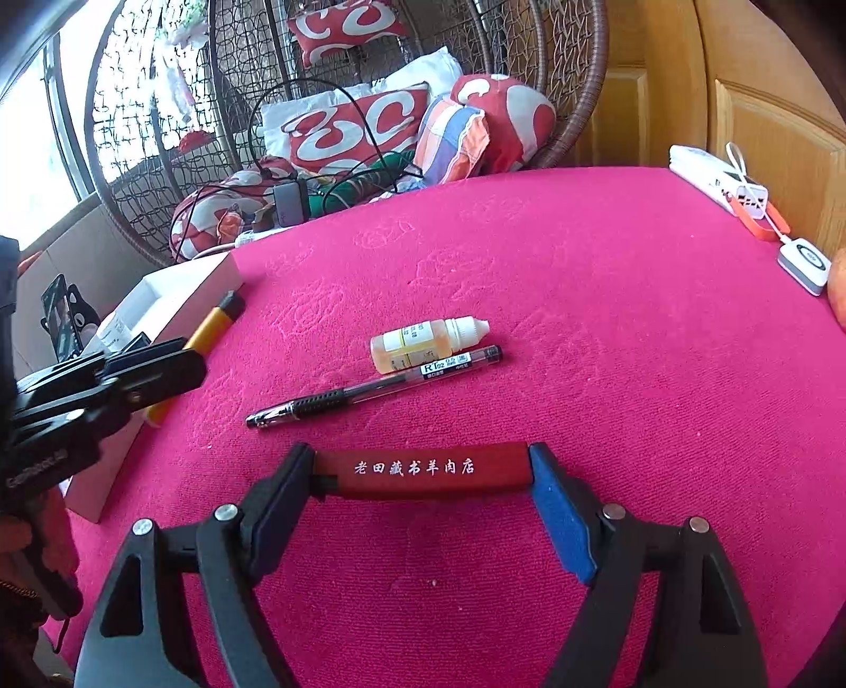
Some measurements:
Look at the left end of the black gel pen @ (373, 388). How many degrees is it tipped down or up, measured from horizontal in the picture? 16 degrees down
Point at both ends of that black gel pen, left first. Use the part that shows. (245, 424) and (501, 350)
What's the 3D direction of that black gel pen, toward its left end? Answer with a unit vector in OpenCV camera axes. (-0.96, 0.29, 0.04)
